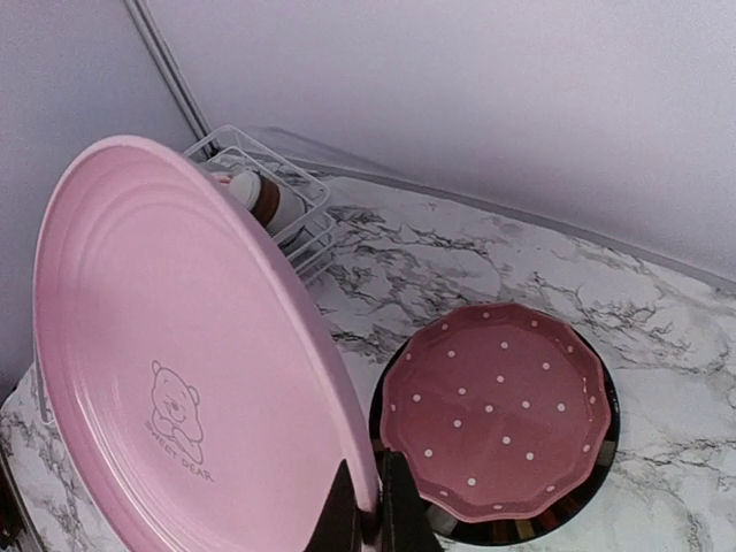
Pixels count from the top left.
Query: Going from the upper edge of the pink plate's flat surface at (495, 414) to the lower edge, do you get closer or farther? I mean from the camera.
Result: Closer.
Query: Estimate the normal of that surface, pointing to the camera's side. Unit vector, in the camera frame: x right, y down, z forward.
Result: [-0.22, -0.59, -0.78]
